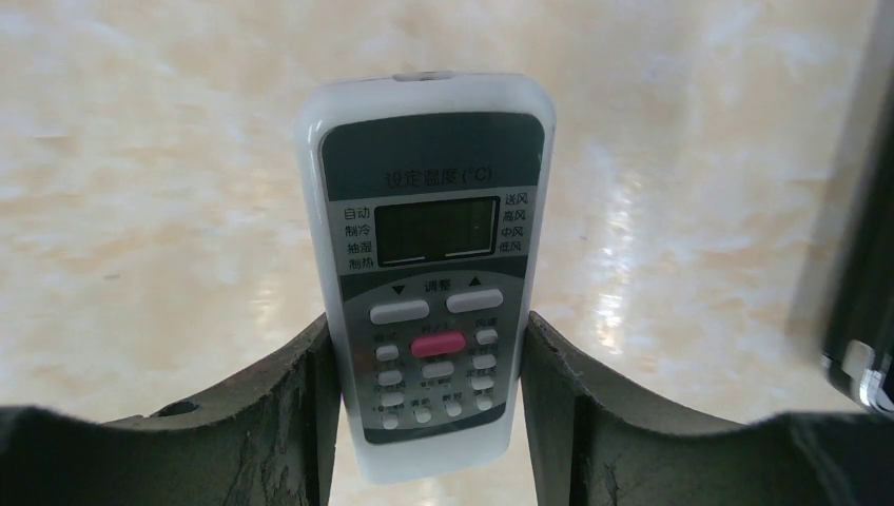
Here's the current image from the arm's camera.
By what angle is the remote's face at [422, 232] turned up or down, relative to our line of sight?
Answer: 29 degrees down
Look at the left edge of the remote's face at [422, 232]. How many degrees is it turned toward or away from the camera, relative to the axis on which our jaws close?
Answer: 13 degrees toward
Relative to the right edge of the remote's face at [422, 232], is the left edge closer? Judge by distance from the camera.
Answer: yes
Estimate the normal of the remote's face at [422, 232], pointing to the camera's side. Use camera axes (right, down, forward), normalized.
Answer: (0.23, 0.52, -0.82)
